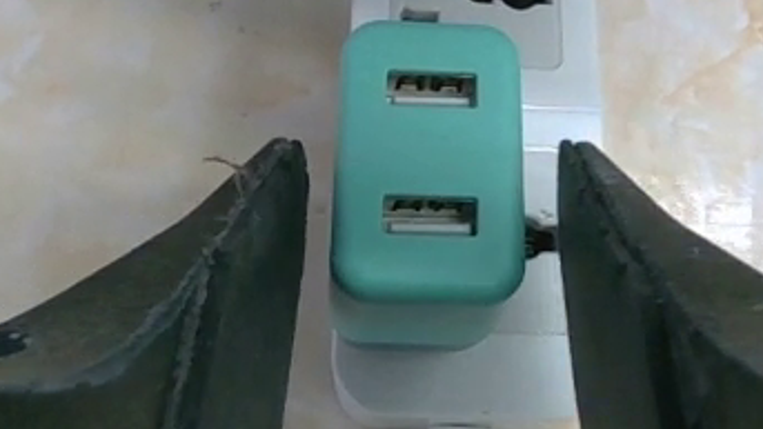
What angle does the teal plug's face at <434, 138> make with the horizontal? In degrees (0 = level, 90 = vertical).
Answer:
2 degrees
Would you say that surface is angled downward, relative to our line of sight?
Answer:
no
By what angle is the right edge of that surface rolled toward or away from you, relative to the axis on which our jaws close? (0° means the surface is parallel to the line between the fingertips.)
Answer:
2 degrees away
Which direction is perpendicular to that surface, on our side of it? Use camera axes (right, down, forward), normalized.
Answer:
[-0.02, -0.22, -0.98]
